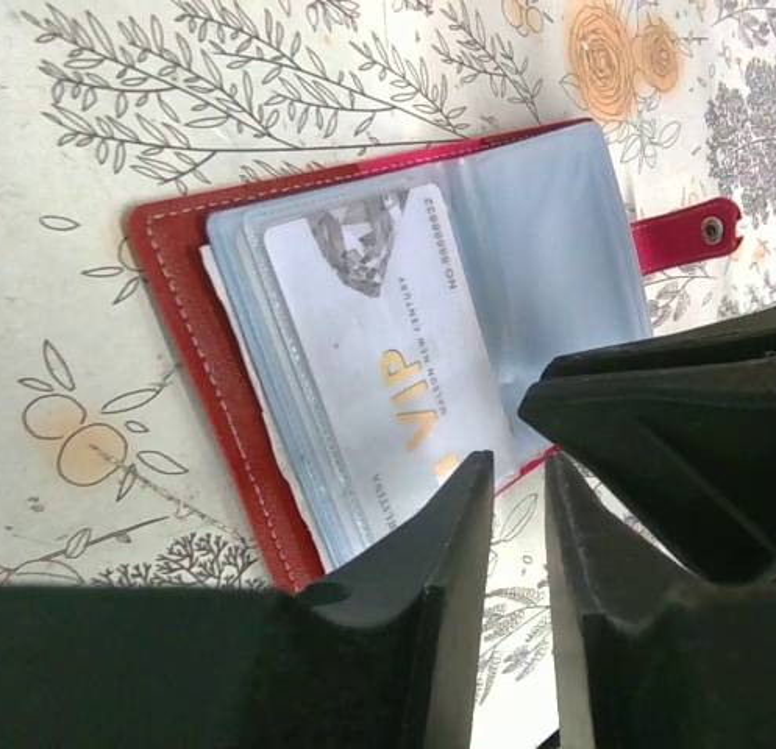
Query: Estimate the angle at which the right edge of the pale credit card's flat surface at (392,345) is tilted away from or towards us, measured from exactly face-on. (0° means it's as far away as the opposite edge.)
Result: 36° away.
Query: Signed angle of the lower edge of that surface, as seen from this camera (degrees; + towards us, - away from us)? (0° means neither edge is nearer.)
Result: 2
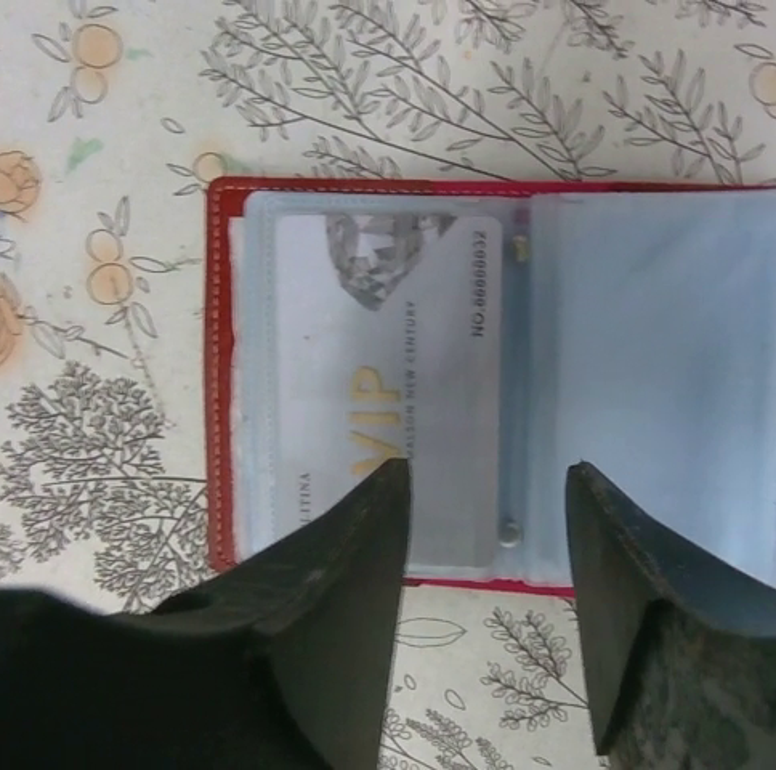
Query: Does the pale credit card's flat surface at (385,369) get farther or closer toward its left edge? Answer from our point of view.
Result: Farther.
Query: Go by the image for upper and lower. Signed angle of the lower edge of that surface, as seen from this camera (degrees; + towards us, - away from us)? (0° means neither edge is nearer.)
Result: -5
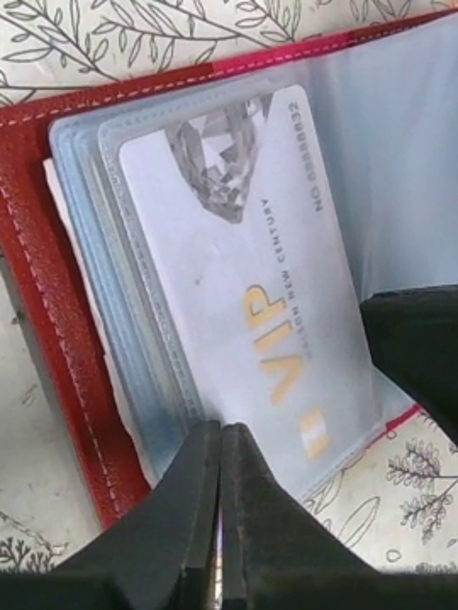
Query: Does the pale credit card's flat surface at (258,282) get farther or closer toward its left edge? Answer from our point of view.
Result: Closer.
